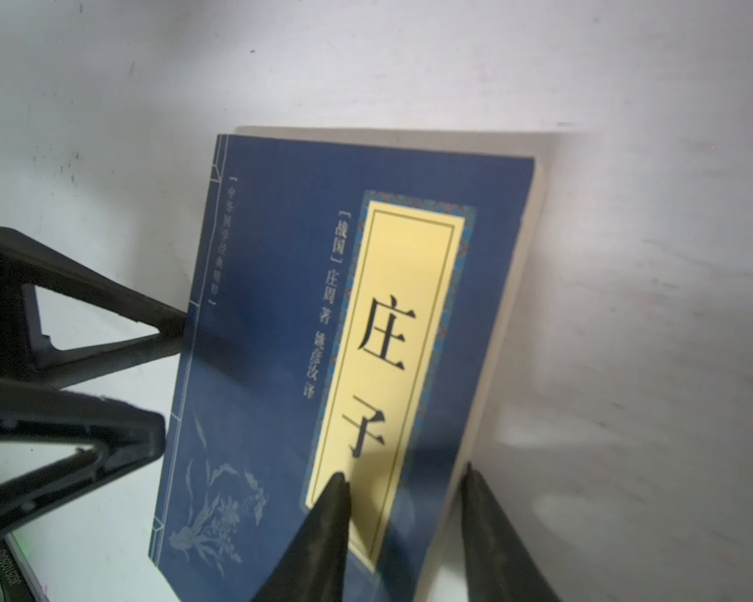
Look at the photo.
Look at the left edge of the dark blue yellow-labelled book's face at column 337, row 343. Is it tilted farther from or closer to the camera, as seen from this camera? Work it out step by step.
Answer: Normal (right, down, forward): [-0.57, -0.02, -0.82]
Result: farther
